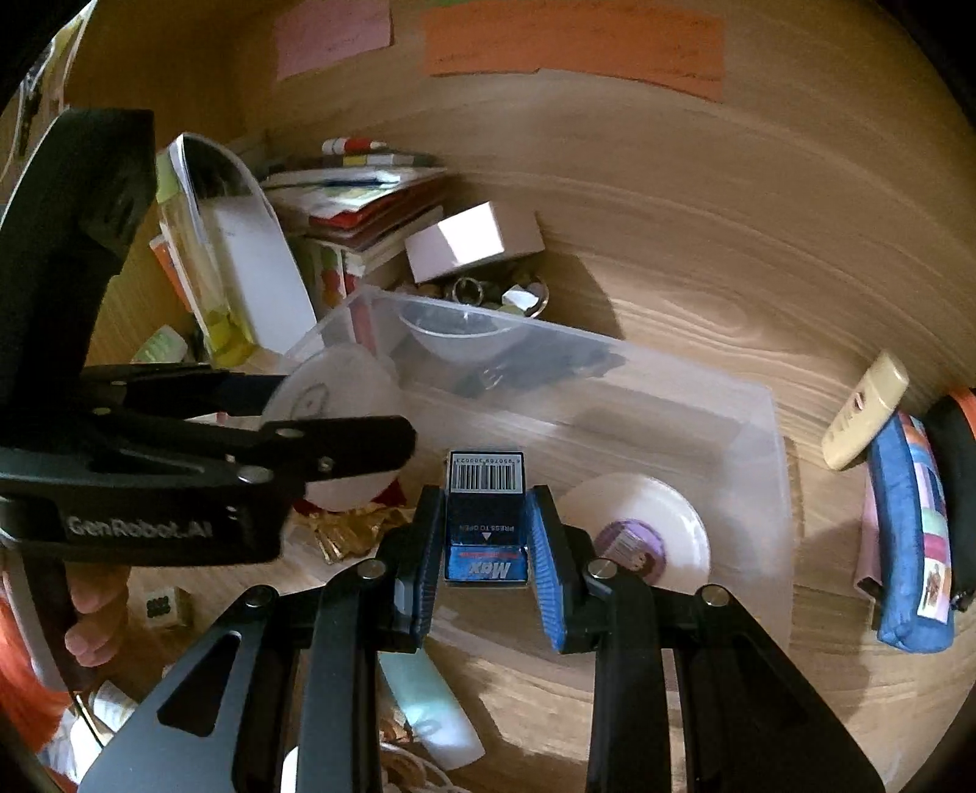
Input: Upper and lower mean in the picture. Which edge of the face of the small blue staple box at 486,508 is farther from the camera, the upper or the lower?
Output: Upper
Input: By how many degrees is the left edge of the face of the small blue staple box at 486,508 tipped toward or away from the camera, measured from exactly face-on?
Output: 2 deg toward
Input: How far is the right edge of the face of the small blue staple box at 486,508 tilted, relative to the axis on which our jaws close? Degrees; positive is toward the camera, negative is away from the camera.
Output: -1
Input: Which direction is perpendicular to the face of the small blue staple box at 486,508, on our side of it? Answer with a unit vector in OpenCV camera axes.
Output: [0.04, -0.61, -0.79]
